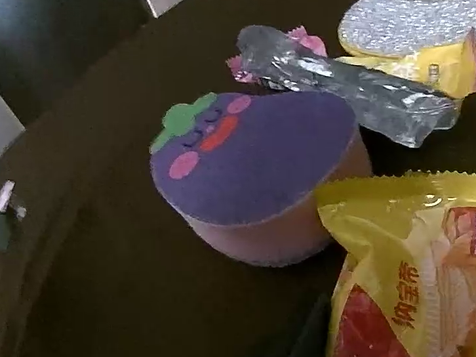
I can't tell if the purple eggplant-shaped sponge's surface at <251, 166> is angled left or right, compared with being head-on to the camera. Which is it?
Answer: left
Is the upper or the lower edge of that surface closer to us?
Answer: lower
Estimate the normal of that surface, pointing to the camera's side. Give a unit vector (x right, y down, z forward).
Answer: x=-0.47, y=-0.61, z=-0.64
